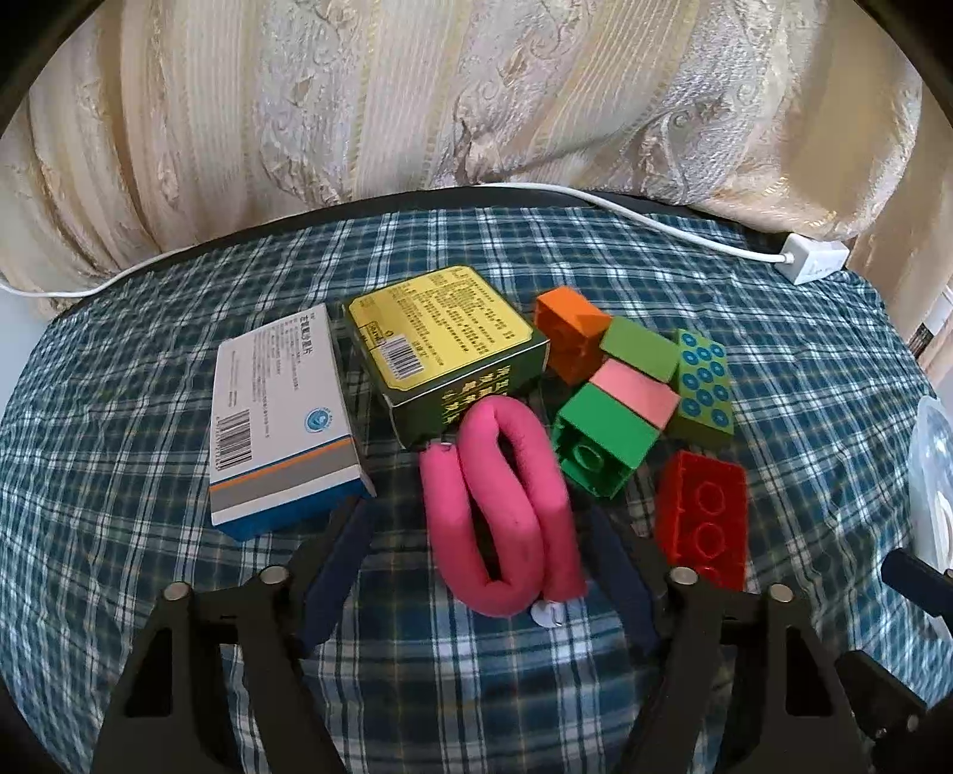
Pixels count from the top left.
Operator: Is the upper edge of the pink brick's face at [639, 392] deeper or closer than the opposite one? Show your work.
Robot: Normal (right, down, forward): (0.01, -0.60, -0.80)
Result: Deeper.
